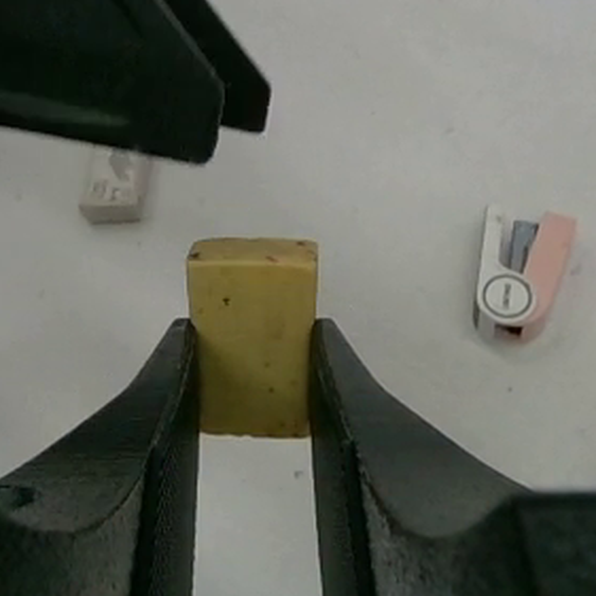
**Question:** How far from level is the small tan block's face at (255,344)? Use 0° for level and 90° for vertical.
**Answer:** 46°

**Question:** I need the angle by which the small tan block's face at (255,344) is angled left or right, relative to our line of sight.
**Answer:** right by 1°

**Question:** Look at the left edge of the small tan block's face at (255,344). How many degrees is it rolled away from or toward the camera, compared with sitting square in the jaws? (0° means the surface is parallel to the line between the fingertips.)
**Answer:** toward the camera by 1°

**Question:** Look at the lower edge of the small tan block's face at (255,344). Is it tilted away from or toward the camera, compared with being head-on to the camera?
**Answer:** away from the camera

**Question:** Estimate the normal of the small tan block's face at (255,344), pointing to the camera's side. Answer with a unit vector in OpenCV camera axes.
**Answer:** [0.06, 0.32, -0.95]

